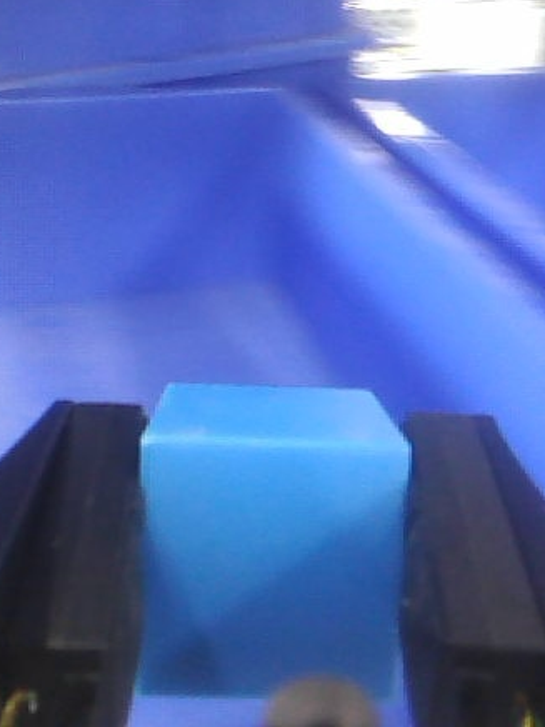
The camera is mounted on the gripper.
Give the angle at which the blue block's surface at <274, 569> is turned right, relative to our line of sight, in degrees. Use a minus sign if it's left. 2
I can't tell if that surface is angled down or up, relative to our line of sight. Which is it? down
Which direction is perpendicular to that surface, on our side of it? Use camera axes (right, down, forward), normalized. x=0.03, y=0.32, z=-0.95
